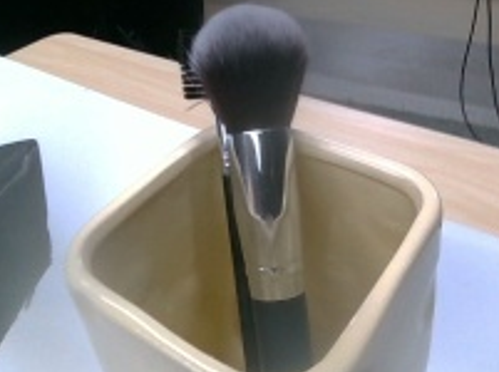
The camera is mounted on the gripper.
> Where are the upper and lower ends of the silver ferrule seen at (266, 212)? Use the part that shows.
(255, 130) and (278, 298)
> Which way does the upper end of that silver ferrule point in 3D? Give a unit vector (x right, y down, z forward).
[-0.14, -0.98, -0.17]
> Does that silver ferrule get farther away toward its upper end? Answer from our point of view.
no
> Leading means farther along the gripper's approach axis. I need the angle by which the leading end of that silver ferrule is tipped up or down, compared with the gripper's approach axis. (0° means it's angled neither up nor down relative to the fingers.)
up by 75 degrees
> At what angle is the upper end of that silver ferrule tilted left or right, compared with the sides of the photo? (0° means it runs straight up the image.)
left by 8 degrees
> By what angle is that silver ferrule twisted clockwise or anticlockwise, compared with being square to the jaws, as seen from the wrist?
anticlockwise by 9 degrees
